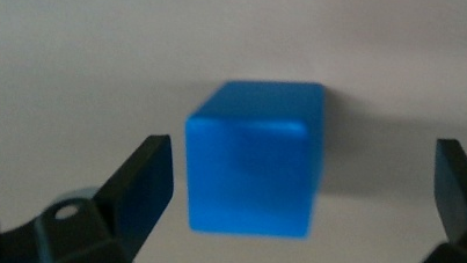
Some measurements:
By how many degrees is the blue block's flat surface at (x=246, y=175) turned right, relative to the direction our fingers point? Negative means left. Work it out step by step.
Normal (right, down, forward): (-0.26, 0.38, -0.89)
Fingers: (0.20, -0.41, 0.89)
Result: -3
